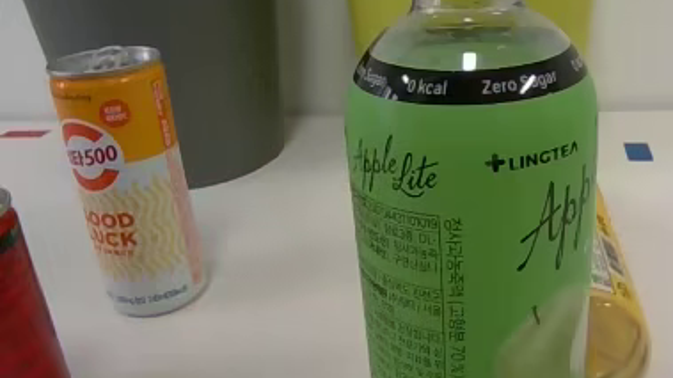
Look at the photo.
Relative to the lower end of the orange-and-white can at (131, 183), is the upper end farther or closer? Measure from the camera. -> Closer.
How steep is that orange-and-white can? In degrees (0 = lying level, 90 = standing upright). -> 90°.
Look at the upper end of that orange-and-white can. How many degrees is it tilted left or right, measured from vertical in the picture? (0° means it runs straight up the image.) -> Left by 14°.
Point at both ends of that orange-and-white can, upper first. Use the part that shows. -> (97, 48) and (165, 312)
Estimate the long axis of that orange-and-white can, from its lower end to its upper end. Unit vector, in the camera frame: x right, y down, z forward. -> (-0.11, -0.91, -0.41)
